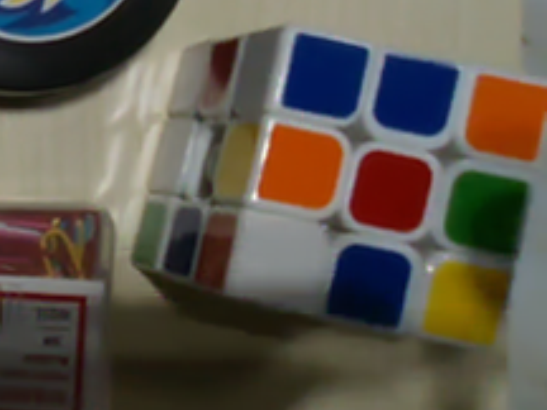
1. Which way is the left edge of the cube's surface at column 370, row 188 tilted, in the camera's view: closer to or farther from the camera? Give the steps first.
Normal (right, down, forward): (0.42, 0.07, -0.90)
Result: Closer to the camera.
